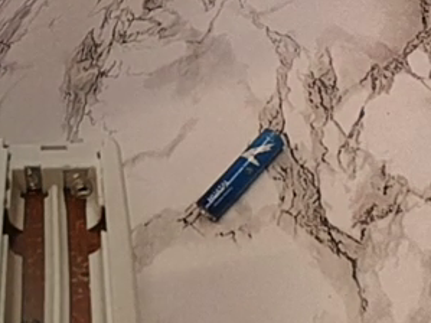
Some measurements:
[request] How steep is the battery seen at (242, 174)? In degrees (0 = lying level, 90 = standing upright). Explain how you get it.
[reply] Ends: upper (278, 133); lower (204, 214)
Axis, lower to upper (right, down, forward): [0.67, -0.71, 0.22]
Up: [-0.38, -0.61, -0.70]
Result: 1°
